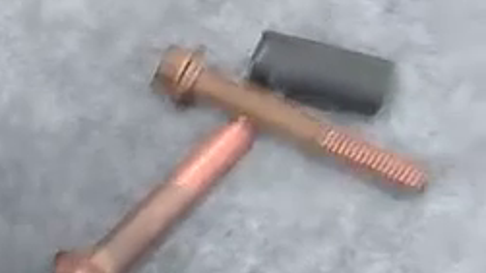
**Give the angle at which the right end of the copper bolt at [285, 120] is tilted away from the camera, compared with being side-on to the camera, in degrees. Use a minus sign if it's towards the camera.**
7

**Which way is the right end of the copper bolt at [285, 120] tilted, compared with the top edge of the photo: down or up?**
down

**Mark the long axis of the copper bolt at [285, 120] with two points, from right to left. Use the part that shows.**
[427, 183] and [158, 64]

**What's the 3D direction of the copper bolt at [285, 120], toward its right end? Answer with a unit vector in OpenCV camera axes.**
[0.89, 0.44, 0.09]

